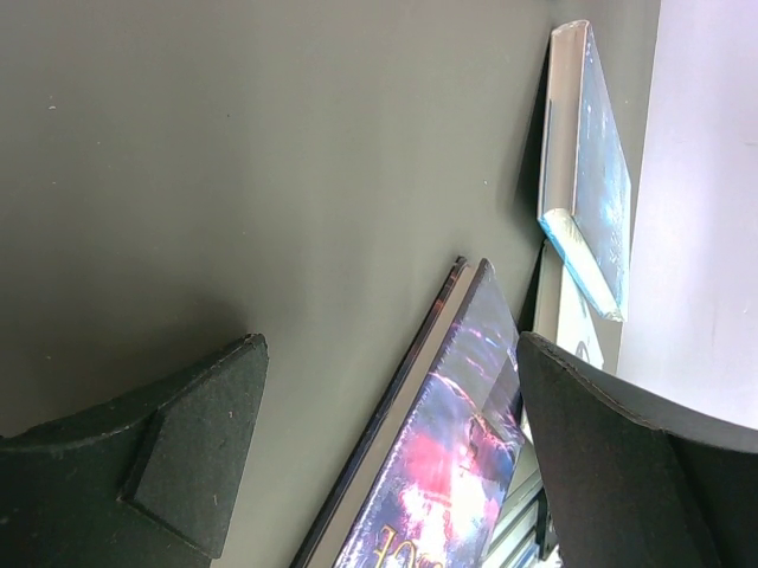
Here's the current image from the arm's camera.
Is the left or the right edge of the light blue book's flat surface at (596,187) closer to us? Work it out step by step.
Normal (right, down, forward): (0.80, 0.00, -0.60)
Result: left
